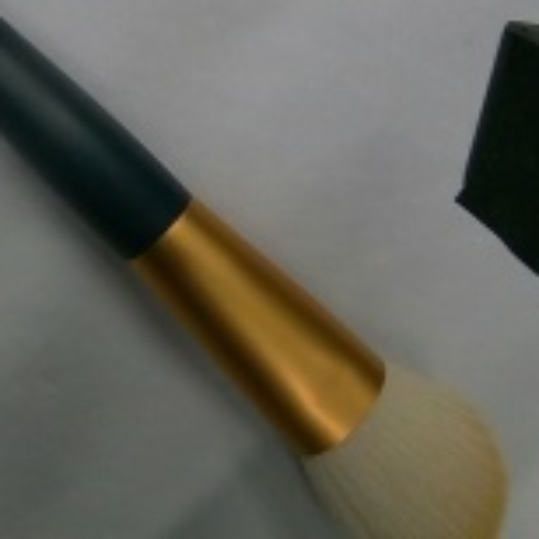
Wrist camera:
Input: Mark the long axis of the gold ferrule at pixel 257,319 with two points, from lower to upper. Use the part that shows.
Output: 358,422 and 168,226
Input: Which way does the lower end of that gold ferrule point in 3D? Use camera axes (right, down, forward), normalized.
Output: (0.66, 0.69, 0.29)
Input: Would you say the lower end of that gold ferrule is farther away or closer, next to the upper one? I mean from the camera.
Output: farther away
